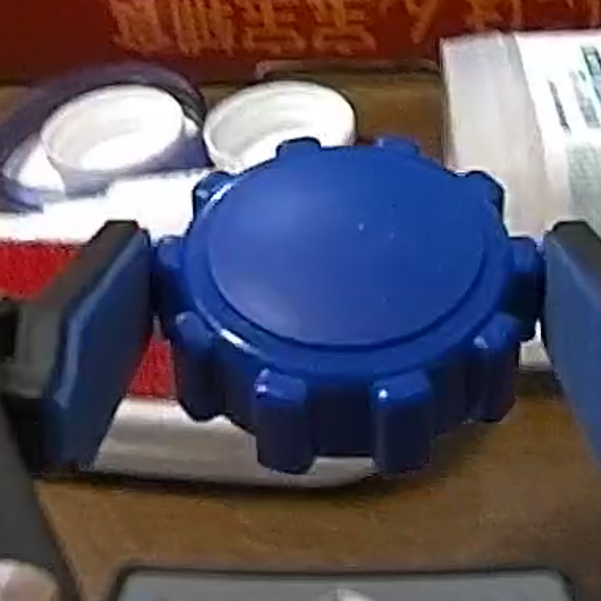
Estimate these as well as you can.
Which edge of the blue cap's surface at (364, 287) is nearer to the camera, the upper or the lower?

Lower.

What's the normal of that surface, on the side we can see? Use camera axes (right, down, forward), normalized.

(-0.02, -0.61, -0.79)

